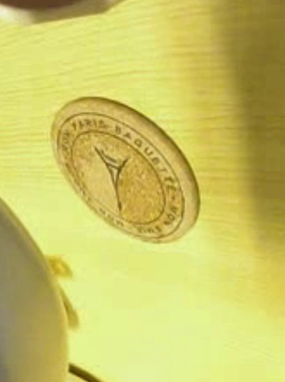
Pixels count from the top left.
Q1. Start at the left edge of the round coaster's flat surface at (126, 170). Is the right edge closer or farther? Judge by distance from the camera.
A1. closer

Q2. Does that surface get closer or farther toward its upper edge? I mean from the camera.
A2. closer

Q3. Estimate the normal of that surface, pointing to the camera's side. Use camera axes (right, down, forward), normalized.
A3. x=-0.59, y=0.56, z=-0.58

